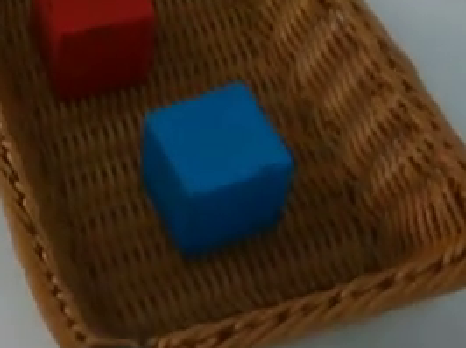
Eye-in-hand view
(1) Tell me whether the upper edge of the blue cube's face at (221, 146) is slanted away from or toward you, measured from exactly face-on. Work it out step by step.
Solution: Normal (right, down, forward): (0.12, -0.56, -0.82)
Result: Away from me
